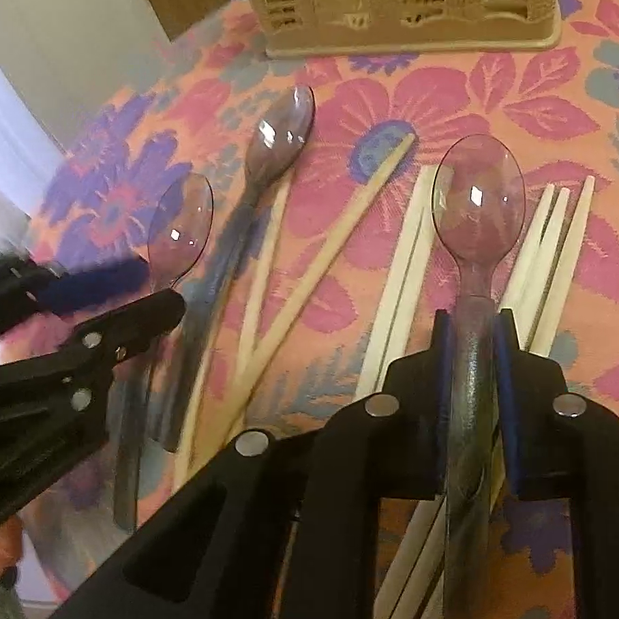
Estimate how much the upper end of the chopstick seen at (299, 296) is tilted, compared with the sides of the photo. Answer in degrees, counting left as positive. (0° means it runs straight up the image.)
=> -32
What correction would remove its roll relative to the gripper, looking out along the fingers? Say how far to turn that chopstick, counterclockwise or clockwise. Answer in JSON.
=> {"turn": "counterclockwise", "degrees": 34}
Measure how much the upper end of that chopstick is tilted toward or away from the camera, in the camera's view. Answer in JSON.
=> {"direction": "away", "degrees": 5}
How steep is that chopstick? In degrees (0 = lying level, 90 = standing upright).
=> 0 deg
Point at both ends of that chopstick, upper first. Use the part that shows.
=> (412, 133) and (202, 465)
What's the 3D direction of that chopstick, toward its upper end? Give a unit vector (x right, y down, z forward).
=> [0.54, -0.84, 0.06]
